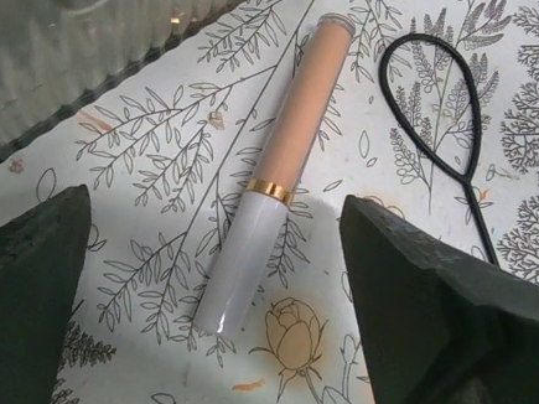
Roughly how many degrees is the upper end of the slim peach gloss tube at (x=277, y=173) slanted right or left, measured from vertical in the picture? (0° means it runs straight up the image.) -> 22 degrees right
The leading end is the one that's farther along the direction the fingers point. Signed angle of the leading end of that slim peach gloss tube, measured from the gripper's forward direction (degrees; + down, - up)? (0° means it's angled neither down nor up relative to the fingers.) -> -19
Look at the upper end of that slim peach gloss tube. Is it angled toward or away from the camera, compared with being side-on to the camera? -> away
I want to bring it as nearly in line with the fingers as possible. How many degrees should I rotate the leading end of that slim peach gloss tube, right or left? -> turn it 24 degrees left
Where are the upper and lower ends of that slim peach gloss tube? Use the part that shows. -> (x=341, y=15) and (x=212, y=333)
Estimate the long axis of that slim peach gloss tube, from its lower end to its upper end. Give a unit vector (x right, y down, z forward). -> x=0.36, y=-0.89, z=0.26
